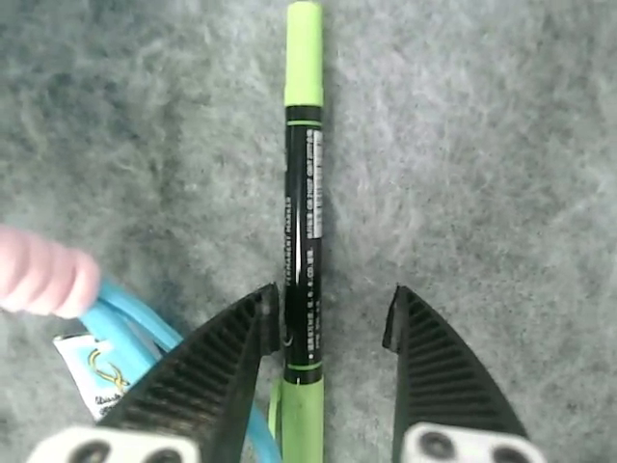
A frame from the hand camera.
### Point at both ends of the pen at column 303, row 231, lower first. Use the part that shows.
column 301, row 462 and column 304, row 1

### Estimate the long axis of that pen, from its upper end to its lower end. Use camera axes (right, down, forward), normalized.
[-0.01, 1.00, 0.04]

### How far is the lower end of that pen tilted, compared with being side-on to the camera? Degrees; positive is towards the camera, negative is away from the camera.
-3

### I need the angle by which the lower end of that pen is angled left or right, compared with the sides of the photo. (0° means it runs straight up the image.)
0 degrees.

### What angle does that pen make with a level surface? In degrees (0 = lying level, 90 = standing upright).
2 degrees.

